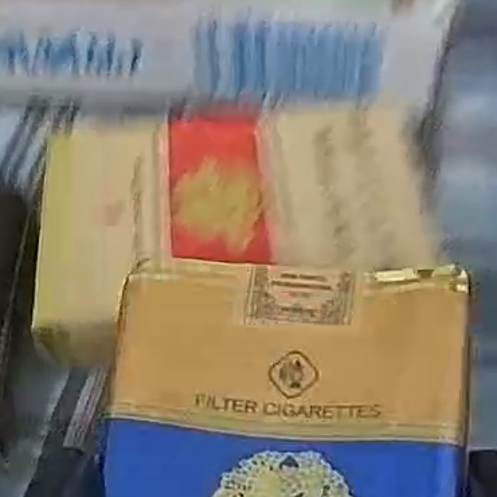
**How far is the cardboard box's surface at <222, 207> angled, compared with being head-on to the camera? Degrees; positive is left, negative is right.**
5

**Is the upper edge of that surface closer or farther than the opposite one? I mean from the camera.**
farther

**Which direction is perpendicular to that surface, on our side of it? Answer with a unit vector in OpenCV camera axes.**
(-0.04, -0.57, -0.82)

